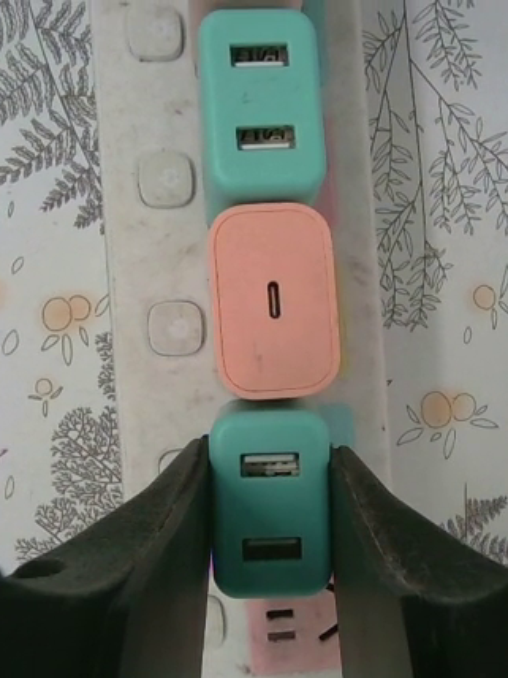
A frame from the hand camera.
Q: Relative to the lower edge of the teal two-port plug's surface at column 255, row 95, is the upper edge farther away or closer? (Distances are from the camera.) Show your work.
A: Normal (right, down, forward): (0.06, -0.09, -0.99)
Result: farther away
